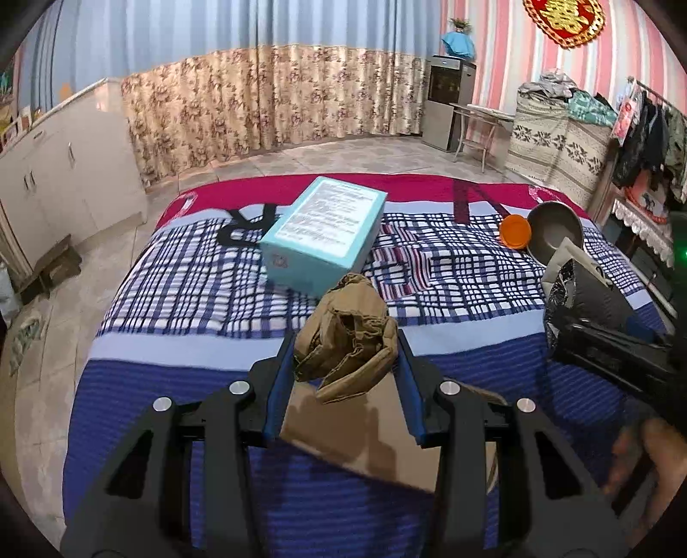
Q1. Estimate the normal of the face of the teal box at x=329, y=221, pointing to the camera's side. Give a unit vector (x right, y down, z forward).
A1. (0.08, -0.63, -0.77)

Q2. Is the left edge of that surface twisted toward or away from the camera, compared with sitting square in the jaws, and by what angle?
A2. 4 degrees toward the camera

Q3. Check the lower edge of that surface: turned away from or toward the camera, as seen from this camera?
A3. toward the camera

